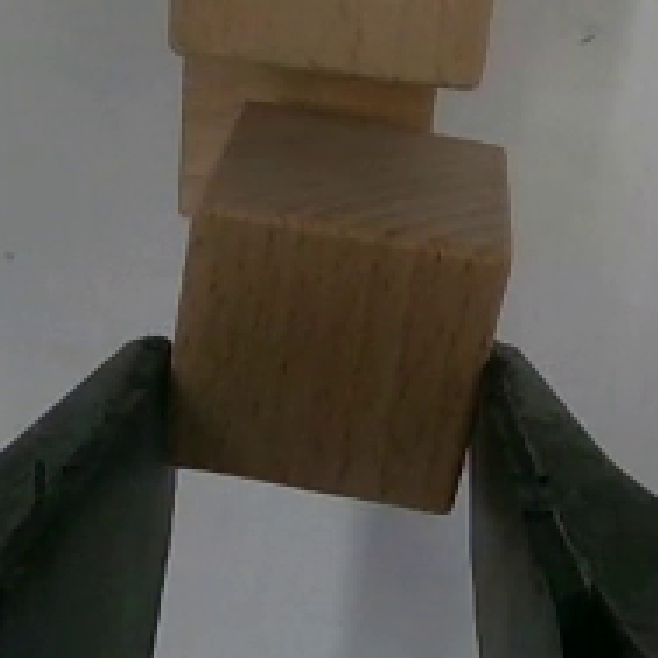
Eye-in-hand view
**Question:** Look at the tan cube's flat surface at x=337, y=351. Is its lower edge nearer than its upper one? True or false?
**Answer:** false

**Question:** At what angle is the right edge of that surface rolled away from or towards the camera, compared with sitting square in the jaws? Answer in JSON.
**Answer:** {"direction": "towards", "degrees": 3}

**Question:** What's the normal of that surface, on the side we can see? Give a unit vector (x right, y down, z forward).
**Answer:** x=-0.09, y=0.51, z=-0.86

